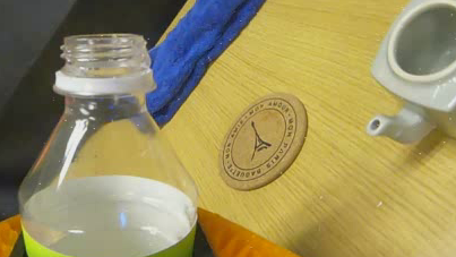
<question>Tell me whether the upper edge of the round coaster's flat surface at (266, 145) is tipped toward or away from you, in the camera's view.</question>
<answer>Away</answer>
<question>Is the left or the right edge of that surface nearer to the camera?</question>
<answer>Right</answer>
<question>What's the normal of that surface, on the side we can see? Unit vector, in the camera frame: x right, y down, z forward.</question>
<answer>x=-0.68, y=-0.42, z=-0.60</answer>
